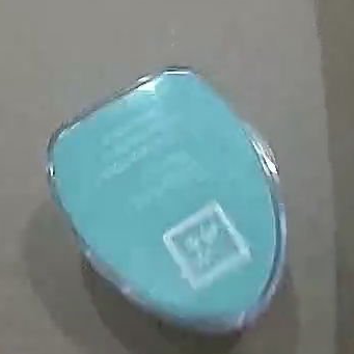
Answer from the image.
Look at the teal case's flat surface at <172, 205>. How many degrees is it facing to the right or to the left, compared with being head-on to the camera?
7 degrees to the left
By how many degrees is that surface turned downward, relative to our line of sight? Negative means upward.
-13
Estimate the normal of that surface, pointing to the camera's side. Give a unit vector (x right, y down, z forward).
(-0.11, -0.26, -0.96)
